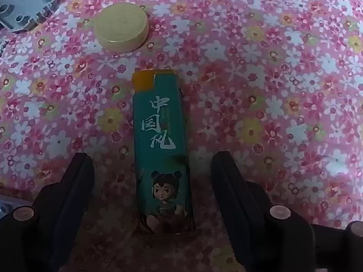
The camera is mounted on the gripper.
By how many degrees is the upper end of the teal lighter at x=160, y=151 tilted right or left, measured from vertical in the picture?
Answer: 3 degrees left
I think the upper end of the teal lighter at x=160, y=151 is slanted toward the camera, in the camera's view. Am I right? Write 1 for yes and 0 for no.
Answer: 0
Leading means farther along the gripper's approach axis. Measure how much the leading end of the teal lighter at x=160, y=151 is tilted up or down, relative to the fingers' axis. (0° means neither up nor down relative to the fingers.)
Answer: 43 degrees up
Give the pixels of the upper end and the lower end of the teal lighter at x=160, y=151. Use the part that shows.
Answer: x=155, y=68 and x=165, y=234
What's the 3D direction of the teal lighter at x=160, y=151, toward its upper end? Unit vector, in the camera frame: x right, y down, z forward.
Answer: [-0.09, -0.93, 0.37]
